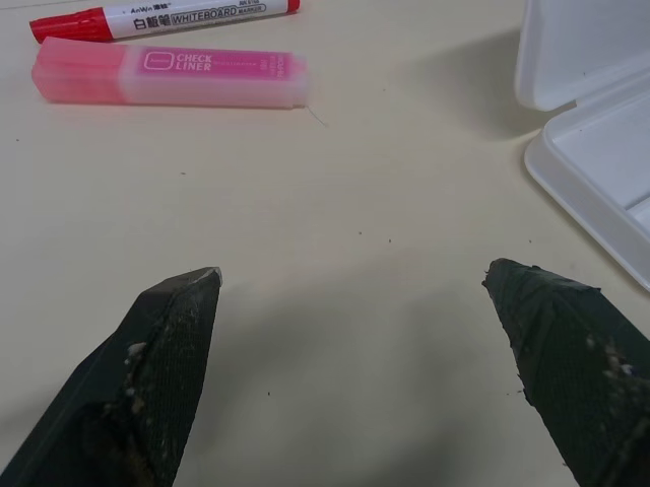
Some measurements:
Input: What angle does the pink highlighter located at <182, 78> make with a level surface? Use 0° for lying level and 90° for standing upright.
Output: 1°
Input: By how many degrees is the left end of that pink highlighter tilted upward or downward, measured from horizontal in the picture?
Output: upward by 3°
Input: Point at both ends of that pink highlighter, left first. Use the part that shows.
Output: <31, 70> and <307, 84>
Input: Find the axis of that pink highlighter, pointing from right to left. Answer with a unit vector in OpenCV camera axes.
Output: x=-0.99, y=-0.01, z=-0.13
